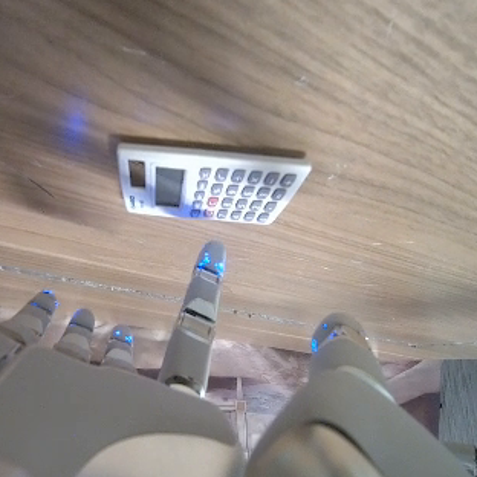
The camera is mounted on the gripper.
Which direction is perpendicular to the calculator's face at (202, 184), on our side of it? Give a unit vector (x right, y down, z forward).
x=0.01, y=0.90, z=-0.44
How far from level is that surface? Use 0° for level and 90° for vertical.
4 deg
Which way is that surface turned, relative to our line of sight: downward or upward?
down
